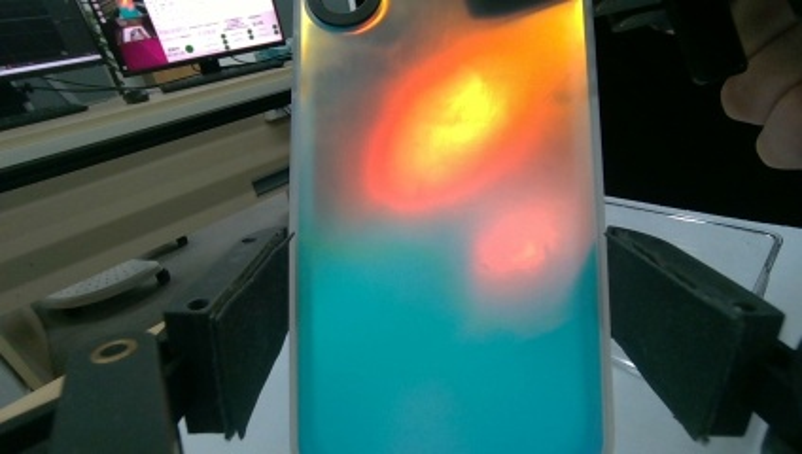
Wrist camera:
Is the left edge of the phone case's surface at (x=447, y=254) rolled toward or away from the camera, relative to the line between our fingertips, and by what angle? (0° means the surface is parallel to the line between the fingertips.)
away by 1°
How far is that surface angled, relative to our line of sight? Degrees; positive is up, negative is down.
6
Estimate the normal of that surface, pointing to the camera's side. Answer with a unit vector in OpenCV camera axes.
(-0.02, -0.18, -0.98)
